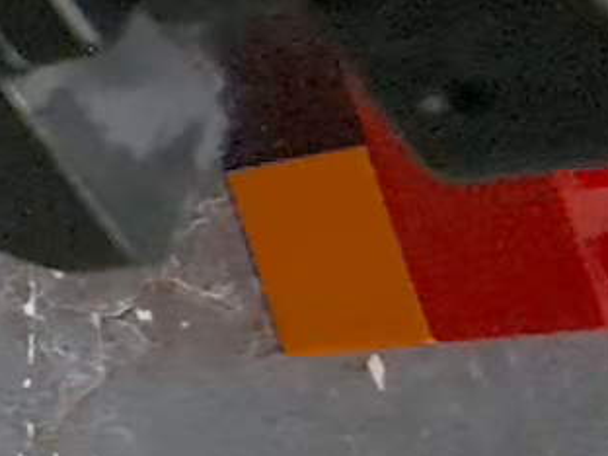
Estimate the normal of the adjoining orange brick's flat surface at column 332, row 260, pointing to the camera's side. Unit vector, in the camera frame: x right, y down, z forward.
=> x=-0.33, y=0.17, z=-0.93
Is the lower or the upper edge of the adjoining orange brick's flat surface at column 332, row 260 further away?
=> Lower.
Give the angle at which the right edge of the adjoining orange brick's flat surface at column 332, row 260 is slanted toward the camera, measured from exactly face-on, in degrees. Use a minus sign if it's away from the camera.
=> 19
